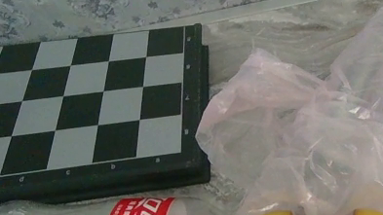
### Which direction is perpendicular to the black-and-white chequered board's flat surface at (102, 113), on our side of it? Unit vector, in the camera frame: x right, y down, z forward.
[-0.24, -0.51, -0.82]

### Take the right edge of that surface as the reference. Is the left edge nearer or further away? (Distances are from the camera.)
further away

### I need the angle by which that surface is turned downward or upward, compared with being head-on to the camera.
33° upward

